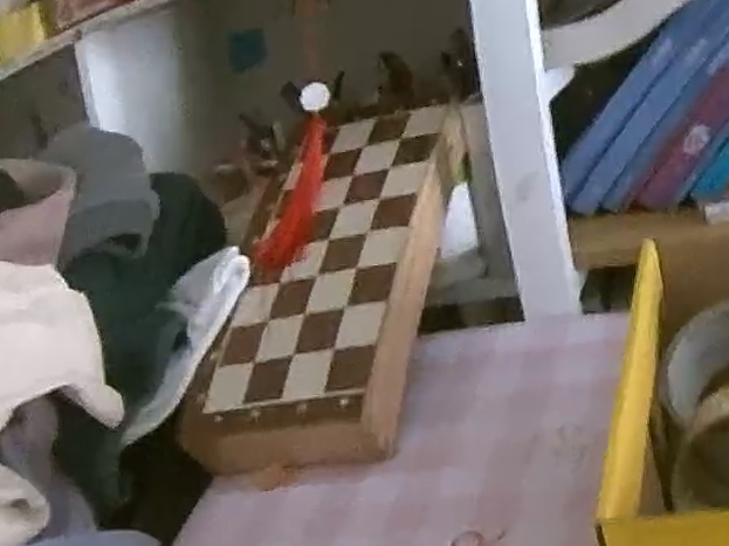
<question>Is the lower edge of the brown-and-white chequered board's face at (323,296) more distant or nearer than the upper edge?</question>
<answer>Nearer</answer>
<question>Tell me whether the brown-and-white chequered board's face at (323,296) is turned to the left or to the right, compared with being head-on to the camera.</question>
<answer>Left</answer>
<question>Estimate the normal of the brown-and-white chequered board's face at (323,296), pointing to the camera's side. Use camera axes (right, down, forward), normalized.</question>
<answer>x=-0.40, y=-0.65, z=-0.65</answer>
